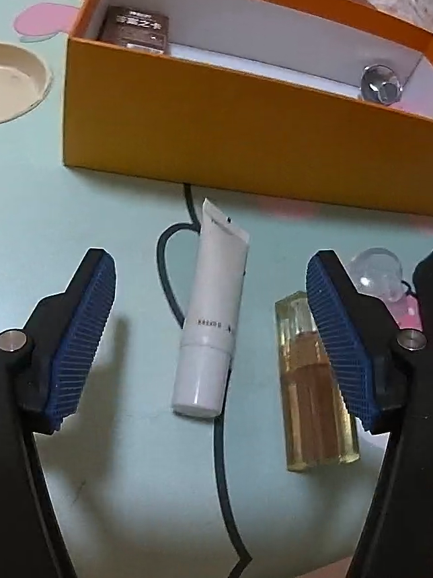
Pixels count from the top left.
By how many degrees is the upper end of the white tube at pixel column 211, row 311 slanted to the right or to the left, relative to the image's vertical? Right by 9 degrees
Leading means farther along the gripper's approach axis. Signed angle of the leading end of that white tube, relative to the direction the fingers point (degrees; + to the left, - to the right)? -9
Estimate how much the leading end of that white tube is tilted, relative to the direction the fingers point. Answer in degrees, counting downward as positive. -27
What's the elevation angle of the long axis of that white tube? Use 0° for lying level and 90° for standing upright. 1 degree
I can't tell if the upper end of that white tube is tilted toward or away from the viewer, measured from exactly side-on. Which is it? Away
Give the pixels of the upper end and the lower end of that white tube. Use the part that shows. column 227, row 202 and column 194, row 418
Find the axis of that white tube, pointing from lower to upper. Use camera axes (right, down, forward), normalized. (0.12, -0.86, 0.49)
